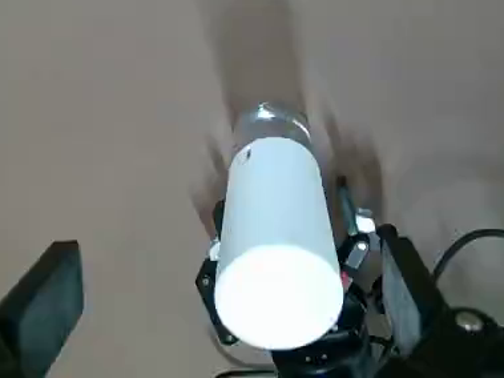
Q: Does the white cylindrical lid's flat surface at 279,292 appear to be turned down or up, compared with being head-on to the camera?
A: down
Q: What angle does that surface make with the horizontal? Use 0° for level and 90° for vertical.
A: 6°
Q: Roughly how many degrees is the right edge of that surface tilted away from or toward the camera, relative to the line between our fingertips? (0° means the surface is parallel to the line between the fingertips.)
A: away by 1°
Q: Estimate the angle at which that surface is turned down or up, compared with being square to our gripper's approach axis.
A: down by 4°
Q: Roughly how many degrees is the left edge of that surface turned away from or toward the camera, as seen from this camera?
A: toward by 3°
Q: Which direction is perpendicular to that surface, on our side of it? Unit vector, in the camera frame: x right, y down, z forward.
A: (0.00, 0.41, -0.91)
